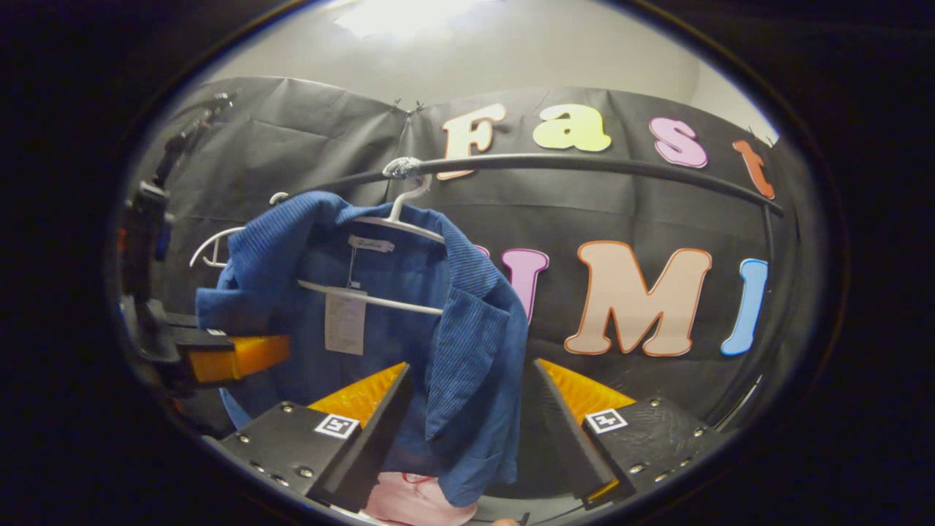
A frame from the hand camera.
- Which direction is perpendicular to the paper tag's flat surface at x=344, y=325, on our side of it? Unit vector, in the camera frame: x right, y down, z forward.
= x=0.39, y=0.07, z=-0.92
